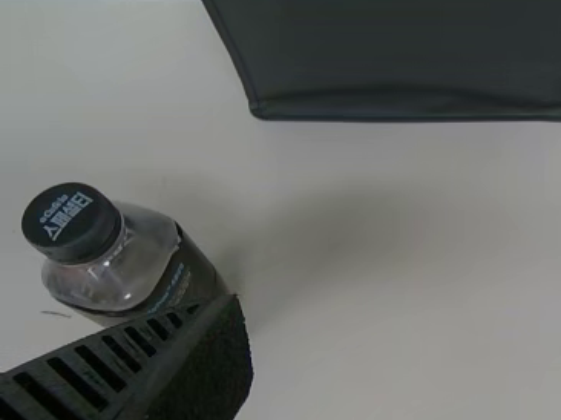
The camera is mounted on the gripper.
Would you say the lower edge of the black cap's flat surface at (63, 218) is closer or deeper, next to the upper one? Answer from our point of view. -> Closer
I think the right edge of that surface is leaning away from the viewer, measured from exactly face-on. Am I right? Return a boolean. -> False
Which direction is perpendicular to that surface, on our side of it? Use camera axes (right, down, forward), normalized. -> (-0.24, -0.50, -0.83)
